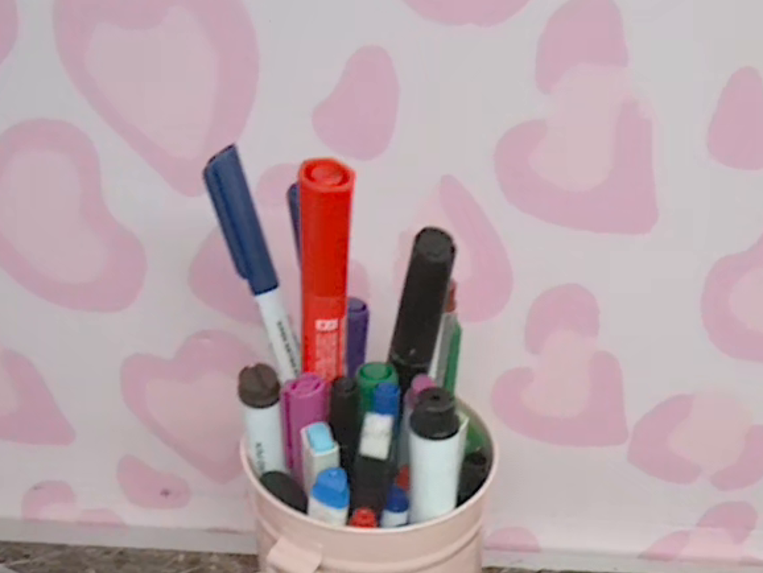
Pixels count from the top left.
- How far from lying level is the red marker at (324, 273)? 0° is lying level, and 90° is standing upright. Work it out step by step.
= Ends: upper (324, 157); lower (324, 379)
Axis, lower to upper (right, down, forward): [0.07, -0.86, -0.50]
Up: [0.02, -0.90, -0.43]
Result: 85°
